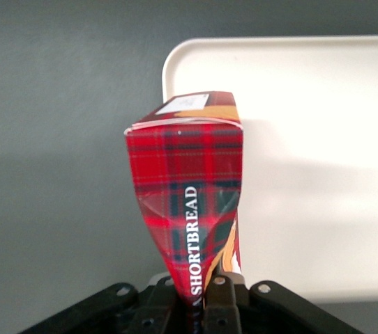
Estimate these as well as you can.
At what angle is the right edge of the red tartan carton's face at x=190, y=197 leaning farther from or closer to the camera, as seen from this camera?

5 degrees closer

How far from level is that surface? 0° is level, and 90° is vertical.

3 degrees

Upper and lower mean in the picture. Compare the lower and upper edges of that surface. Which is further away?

lower

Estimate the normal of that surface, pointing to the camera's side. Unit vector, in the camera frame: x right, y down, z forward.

x=-0.09, y=0.19, z=-0.98

